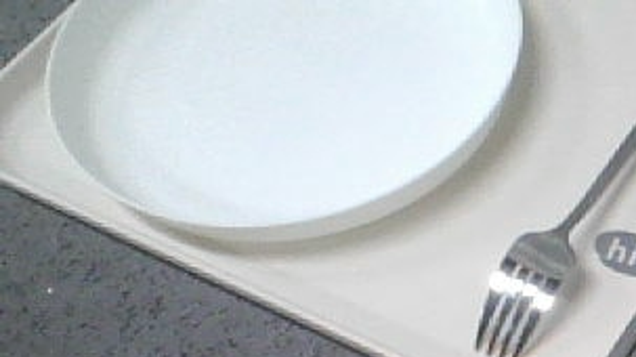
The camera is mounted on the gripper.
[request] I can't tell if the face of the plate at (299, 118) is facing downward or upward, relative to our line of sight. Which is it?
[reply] upward
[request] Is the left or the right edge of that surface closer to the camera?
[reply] the right edge
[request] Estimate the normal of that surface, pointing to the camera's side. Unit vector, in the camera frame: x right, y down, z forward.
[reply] (-0.29, -0.66, -0.69)
